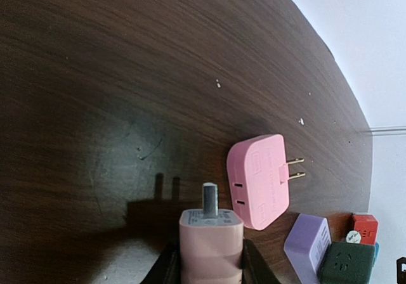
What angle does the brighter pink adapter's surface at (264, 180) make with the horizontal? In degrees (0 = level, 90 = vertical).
1°.

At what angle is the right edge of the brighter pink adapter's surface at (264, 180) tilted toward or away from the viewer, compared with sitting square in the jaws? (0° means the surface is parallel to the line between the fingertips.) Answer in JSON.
{"direction": "away", "degrees": 41}

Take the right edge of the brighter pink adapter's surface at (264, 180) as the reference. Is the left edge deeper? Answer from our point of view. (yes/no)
No.

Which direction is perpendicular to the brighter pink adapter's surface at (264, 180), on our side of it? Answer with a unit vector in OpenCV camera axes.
[0.63, -0.02, -0.77]

